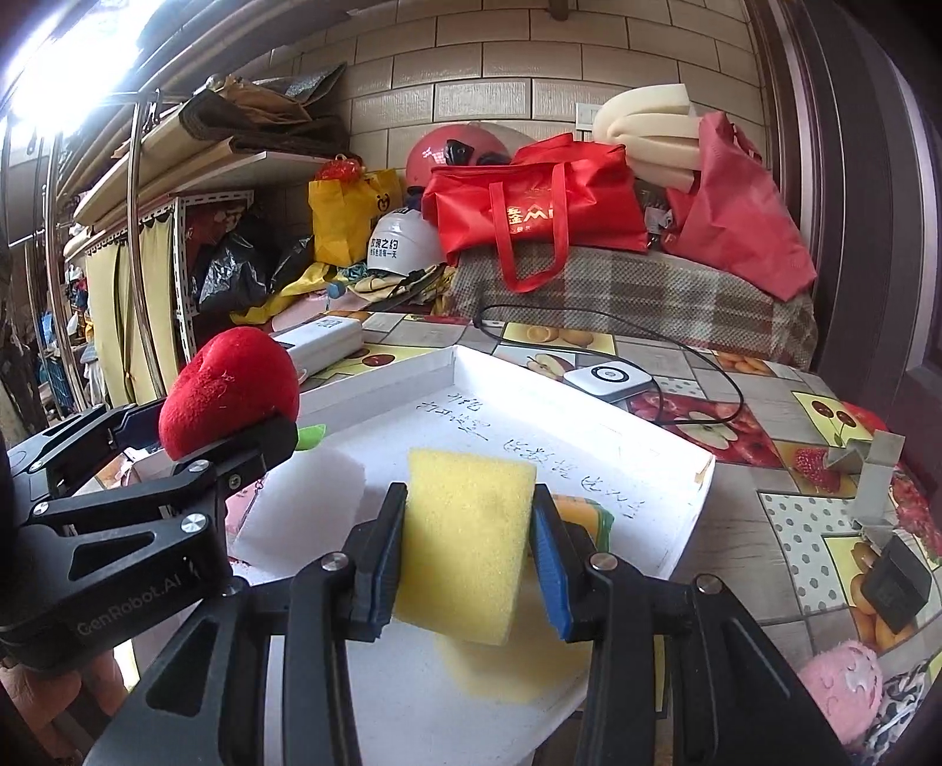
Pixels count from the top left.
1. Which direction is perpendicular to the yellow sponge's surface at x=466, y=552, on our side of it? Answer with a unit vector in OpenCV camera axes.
(-0.09, -0.37, -0.93)
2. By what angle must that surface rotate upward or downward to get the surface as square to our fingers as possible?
Turn it downward by 34°.
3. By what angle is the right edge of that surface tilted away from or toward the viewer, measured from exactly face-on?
Toward the viewer by 6°.
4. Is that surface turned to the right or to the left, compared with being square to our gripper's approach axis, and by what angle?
To the left by 7°.
